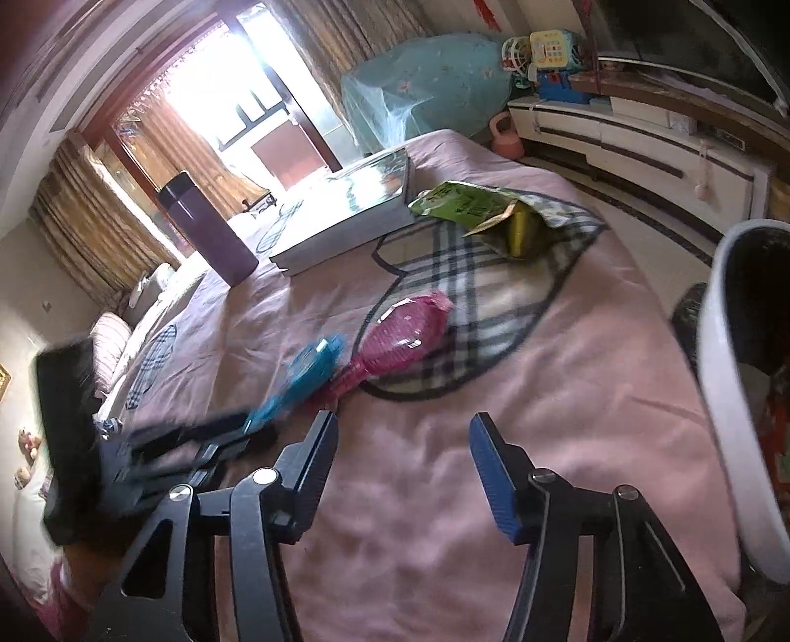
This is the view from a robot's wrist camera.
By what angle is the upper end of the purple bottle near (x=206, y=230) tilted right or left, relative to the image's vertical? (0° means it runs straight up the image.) left by 38 deg
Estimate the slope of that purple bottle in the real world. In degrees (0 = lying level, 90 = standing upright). 85 deg
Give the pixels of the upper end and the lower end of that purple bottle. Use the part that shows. (x=169, y=180) and (x=245, y=278)
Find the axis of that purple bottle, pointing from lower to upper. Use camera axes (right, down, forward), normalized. x=-0.44, y=-0.68, z=-0.58
